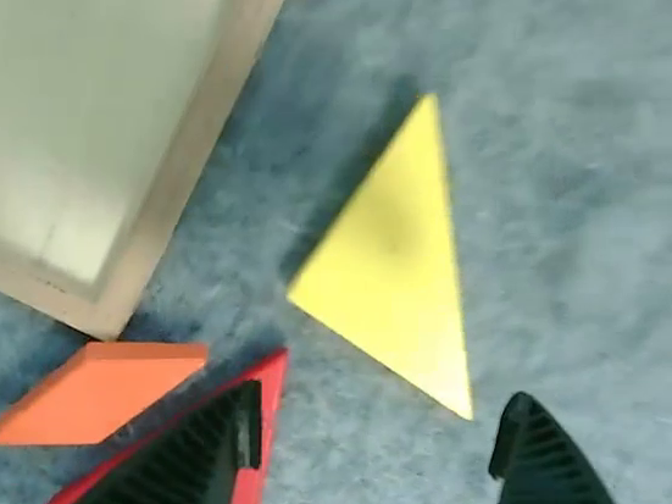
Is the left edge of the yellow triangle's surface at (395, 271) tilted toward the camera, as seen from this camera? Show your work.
Normal (right, down, forward): x=0.07, y=0.17, z=-0.98
Result: Yes
